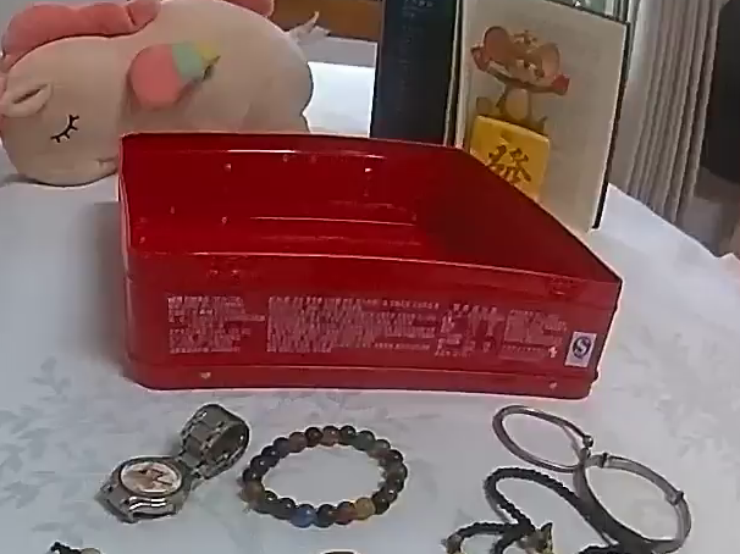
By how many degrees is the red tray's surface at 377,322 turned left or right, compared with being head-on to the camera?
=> 18 degrees right
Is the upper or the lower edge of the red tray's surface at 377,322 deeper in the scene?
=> lower
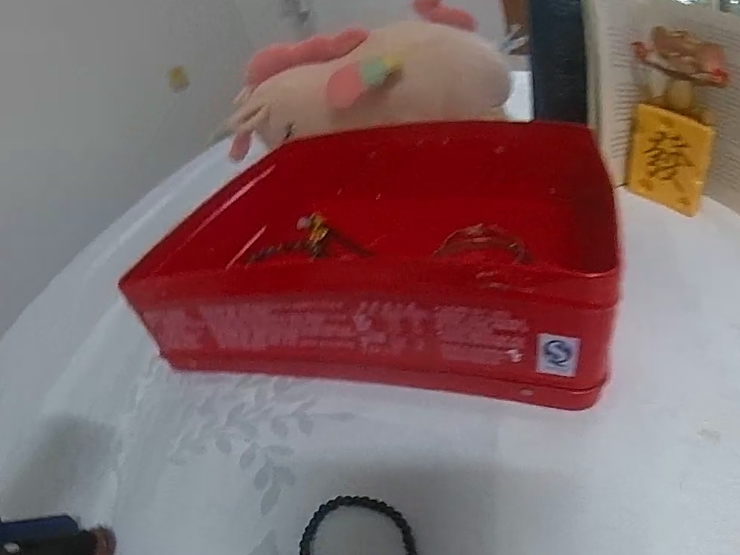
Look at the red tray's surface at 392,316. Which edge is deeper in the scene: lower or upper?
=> lower
